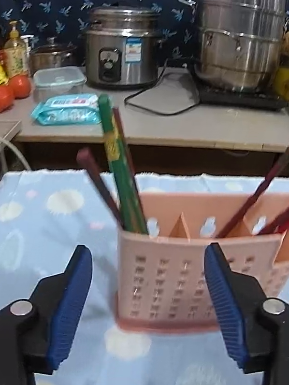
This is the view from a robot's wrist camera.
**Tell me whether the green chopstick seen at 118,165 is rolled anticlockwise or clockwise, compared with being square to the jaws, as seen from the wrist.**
Anticlockwise

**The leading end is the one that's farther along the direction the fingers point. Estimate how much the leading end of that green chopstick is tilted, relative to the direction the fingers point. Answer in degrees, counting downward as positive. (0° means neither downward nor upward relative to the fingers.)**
71

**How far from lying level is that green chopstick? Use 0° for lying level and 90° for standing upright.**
78°

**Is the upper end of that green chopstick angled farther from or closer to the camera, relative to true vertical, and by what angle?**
0°

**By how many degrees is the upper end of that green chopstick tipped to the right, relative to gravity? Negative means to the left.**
-12

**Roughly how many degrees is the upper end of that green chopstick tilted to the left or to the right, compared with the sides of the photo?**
To the left by 13°

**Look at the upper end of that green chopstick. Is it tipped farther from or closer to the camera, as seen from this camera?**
Closer to the camera

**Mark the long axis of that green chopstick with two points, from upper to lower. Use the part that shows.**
102,94 and 135,236

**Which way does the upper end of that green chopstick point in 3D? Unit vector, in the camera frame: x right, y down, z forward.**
(-0.15, -0.77, -0.62)

